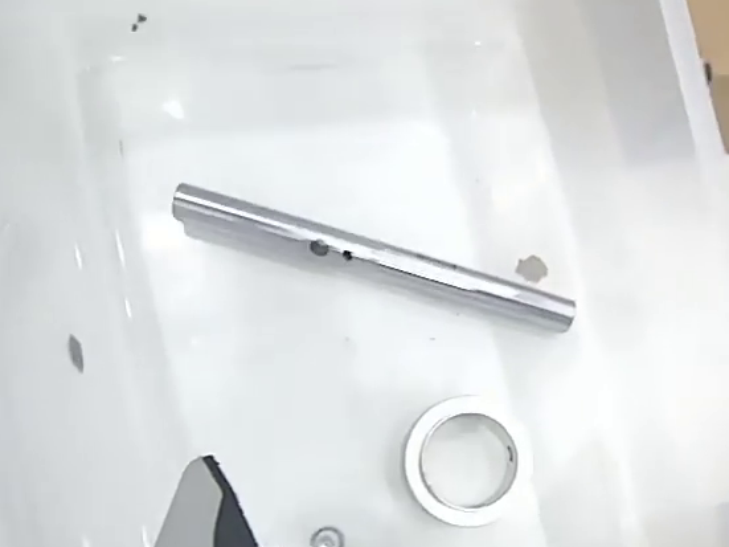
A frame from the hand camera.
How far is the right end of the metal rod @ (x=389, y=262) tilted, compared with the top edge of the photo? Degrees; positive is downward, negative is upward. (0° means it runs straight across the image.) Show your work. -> Ends: right (x=574, y=317); left (x=172, y=201)
Result: 16
